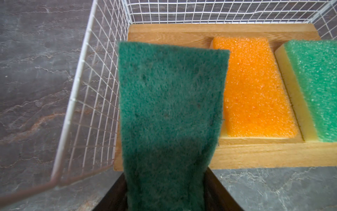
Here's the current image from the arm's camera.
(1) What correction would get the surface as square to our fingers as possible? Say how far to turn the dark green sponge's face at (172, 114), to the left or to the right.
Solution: turn it left by 6°
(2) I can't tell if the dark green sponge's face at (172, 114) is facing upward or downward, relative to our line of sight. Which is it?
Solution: down
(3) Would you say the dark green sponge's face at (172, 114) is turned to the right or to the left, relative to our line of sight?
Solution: right
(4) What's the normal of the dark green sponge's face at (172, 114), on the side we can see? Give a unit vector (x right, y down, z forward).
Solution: x=0.12, y=0.10, z=-0.99
